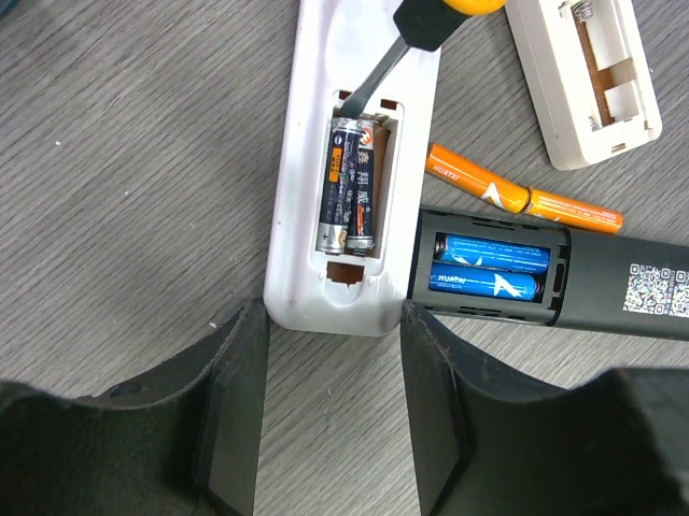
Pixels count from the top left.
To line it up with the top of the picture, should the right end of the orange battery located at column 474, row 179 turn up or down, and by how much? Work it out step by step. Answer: Ends: right column 526, row 205; left column 425, row 155
Result: Turn it up by 26°.
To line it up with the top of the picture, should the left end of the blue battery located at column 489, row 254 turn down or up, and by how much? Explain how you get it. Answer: Ends: left column 435, row 246; right column 548, row 262
Result: Turn it down by 8°.
